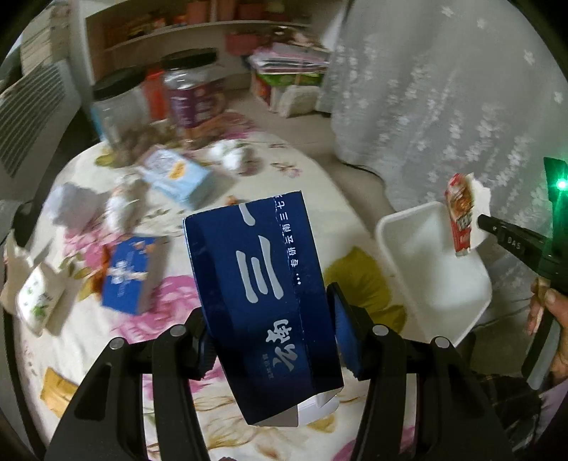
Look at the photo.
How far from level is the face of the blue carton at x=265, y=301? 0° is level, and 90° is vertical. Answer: 24 degrees.
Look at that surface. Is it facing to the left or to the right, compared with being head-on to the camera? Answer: To the right.
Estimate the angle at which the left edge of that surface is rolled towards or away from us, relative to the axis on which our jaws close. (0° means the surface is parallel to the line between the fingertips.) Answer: 13 degrees towards us.
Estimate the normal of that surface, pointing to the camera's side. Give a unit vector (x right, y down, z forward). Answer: (0.26, -0.15, -0.95)
